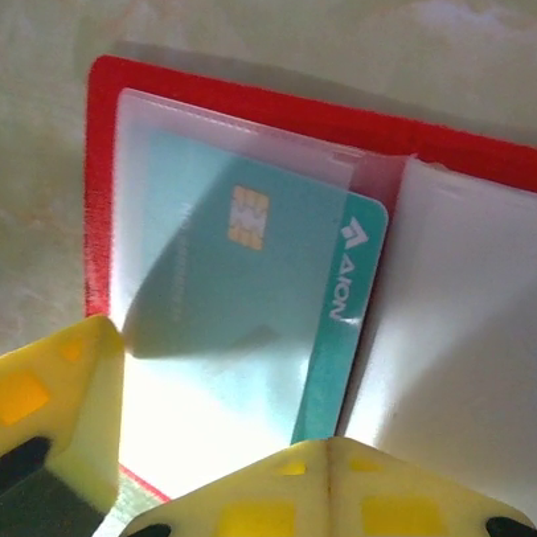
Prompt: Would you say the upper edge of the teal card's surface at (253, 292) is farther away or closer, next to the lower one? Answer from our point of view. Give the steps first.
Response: Normal (right, down, forward): (-0.54, 0.25, -0.80)
Result: Closer.

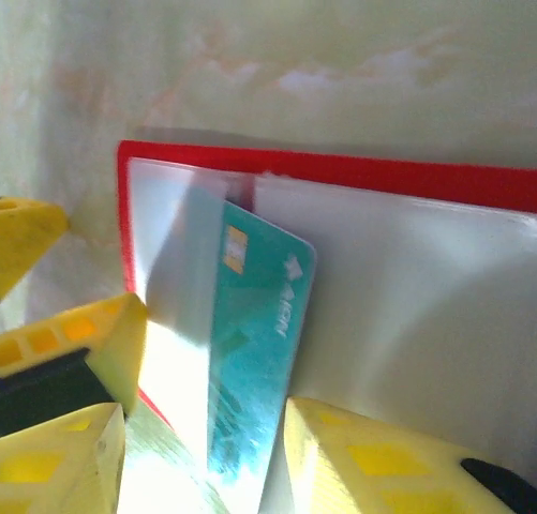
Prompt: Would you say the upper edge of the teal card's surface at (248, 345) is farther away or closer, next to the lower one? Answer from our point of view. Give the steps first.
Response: Normal (right, down, forward): (-0.68, 0.17, -0.72)
Result: Closer.

